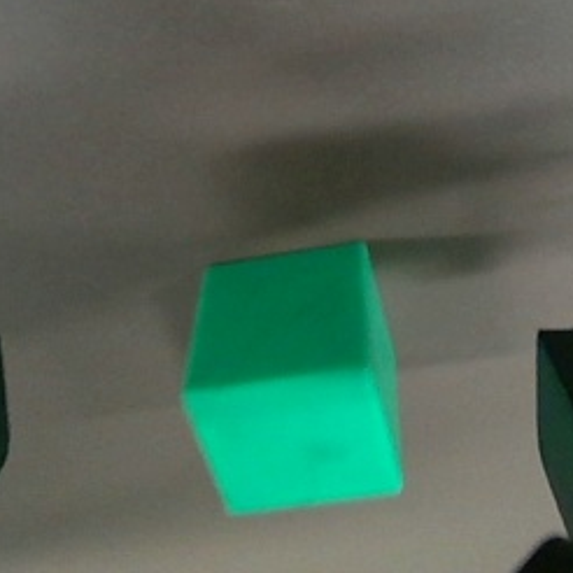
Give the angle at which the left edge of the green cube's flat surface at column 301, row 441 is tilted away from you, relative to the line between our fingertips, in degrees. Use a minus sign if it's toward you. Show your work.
Normal (right, down, forward): x=-0.08, y=0.63, z=-0.77
Line between the fingertips: x=1.00, y=-0.01, z=-0.04
Result: 3
